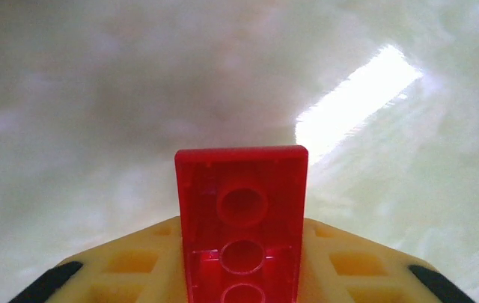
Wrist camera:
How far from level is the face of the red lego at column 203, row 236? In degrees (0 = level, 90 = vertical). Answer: 8 degrees
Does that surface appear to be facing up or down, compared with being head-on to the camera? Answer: down
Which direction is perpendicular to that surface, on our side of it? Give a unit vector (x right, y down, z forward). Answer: (0.02, 0.29, -0.96)
